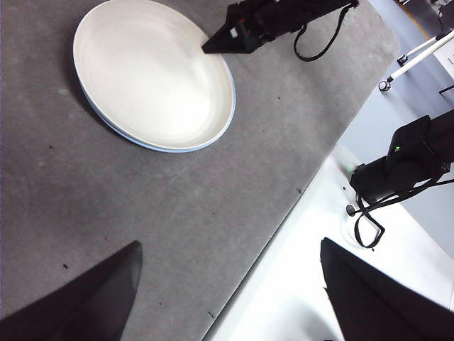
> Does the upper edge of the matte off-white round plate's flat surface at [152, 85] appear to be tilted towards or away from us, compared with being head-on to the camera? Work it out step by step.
Normal (right, down, forward): x=0.50, y=-0.35, z=-0.79
Result: Away from us
